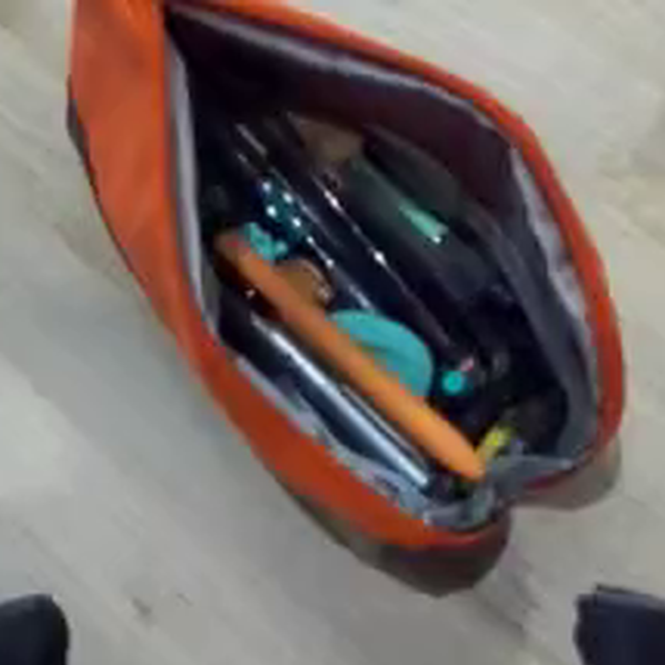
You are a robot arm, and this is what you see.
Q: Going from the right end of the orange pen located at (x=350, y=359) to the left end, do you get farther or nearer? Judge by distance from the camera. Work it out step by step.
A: Ends: left (x=217, y=236); right (x=479, y=479)
Axis, right to left (right, down, forward): x=-0.68, y=-0.62, z=0.40
Result: Farther
